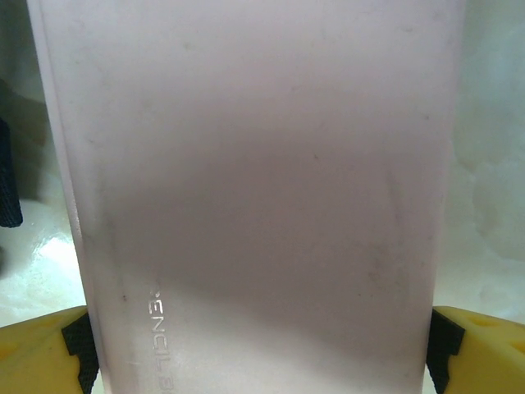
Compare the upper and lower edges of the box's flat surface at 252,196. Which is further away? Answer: lower
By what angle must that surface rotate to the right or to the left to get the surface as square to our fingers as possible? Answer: turn it left by 2°
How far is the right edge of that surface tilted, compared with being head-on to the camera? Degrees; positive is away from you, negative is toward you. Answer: 1
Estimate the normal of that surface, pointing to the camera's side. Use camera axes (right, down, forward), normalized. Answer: [0.04, 0.25, -0.97]
